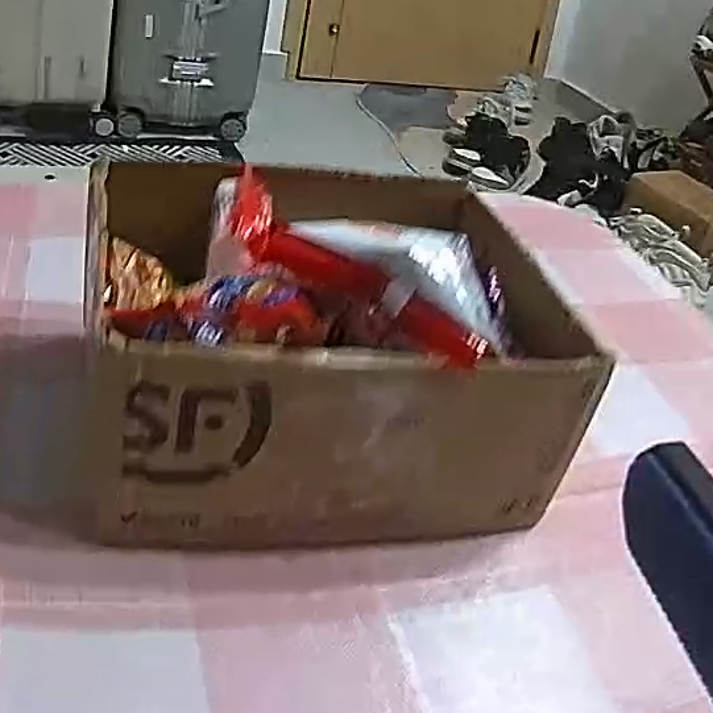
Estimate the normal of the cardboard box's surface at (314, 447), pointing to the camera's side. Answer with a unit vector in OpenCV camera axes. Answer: (0.28, 0.58, -0.77)
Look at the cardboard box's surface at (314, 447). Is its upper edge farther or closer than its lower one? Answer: Closer.
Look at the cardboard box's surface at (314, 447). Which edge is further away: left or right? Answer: The right edge.
